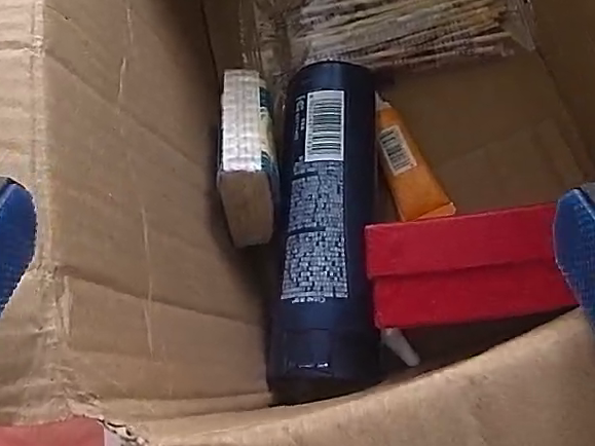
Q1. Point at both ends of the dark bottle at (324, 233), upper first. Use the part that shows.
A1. (328, 61) and (319, 405)

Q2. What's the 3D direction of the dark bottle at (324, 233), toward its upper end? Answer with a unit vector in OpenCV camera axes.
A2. x=0.04, y=-0.95, z=0.30

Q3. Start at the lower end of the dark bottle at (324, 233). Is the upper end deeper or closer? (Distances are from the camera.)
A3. Deeper.

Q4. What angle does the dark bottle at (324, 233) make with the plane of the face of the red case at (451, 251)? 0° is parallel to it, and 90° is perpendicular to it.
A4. 18 degrees.

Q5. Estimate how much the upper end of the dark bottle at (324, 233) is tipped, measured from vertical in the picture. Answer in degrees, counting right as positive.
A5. 2

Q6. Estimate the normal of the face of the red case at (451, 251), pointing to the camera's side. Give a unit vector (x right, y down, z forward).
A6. x=-0.29, y=0.01, z=-0.96

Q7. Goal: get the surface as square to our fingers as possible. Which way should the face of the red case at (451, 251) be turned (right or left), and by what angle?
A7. Turn it right by 22 degrees.

